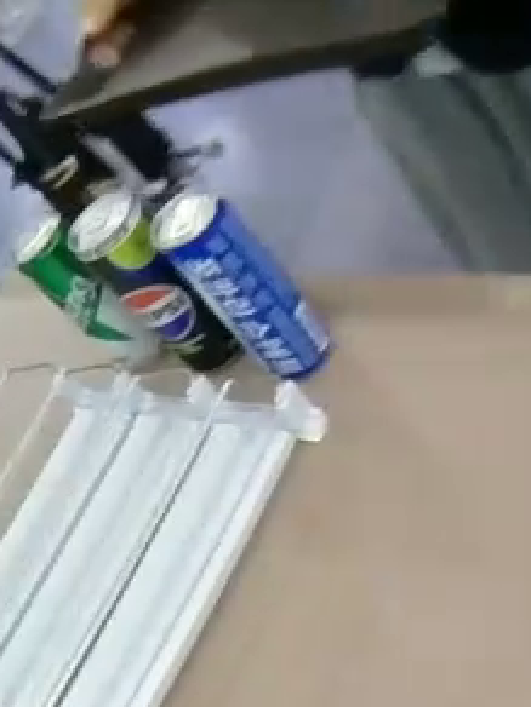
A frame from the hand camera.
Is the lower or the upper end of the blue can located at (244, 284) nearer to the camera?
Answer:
upper
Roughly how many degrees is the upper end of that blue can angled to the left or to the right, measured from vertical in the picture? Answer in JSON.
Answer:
{"direction": "left", "degrees": 40}
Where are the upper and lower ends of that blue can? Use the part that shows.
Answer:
(170, 200) and (313, 372)
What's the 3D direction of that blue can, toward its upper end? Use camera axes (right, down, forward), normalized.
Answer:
(-0.53, -0.64, -0.56)
